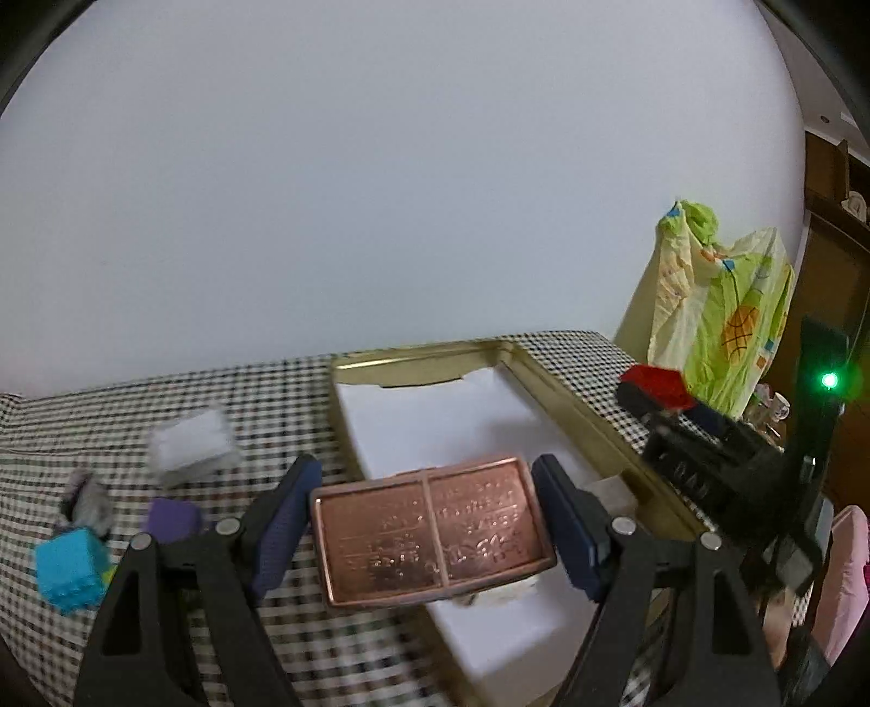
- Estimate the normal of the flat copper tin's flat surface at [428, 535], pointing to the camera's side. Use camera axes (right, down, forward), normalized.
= x=-0.01, y=-0.60, z=-0.80
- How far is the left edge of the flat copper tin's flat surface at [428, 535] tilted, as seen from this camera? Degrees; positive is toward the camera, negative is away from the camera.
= -2
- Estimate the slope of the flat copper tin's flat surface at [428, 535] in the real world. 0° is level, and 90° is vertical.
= 23 deg
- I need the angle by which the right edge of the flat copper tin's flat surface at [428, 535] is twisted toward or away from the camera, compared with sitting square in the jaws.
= 3 deg toward the camera
